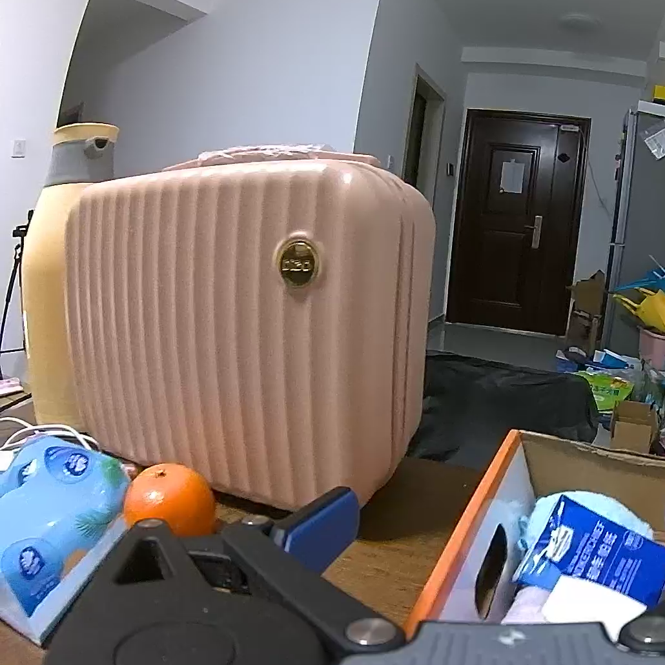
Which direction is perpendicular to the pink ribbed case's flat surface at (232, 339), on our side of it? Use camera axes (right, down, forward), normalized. x=-0.42, y=0.20, z=-0.89
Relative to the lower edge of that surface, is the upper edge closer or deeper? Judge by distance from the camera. closer
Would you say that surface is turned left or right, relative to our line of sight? left
